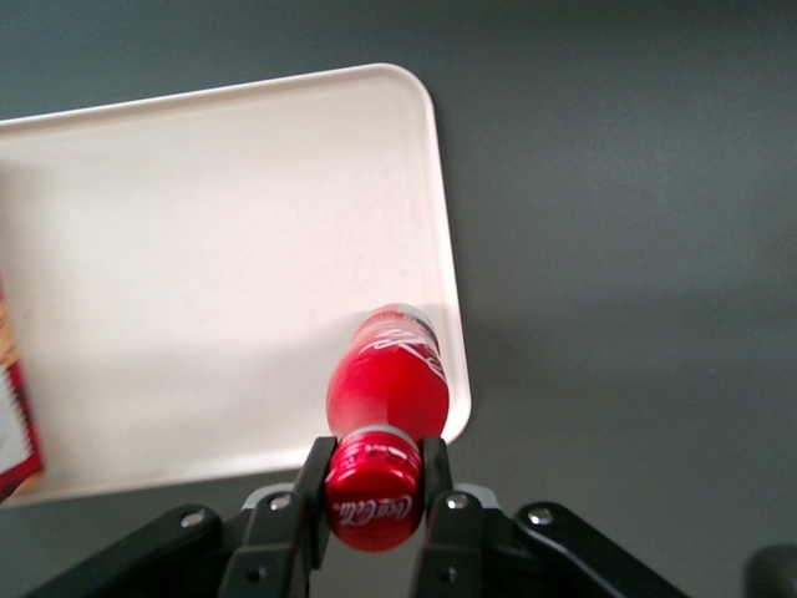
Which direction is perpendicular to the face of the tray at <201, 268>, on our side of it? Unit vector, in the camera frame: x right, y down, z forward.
x=0.01, y=0.12, z=-0.99

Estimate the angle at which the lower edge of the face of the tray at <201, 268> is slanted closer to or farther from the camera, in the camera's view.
farther from the camera by 4°

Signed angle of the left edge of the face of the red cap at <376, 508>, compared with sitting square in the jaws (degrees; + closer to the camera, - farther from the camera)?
3

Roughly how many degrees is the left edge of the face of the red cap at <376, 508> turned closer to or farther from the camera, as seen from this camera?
0°

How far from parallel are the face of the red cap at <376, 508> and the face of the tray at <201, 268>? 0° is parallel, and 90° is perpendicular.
2°

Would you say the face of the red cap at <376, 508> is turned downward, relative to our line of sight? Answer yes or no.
yes

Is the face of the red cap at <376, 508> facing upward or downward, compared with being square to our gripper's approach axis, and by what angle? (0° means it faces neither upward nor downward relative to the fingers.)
downward by 1°

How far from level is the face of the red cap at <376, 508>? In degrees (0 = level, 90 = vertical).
2°

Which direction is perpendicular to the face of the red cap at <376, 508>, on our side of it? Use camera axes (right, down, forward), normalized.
x=0.03, y=0.15, z=-0.99

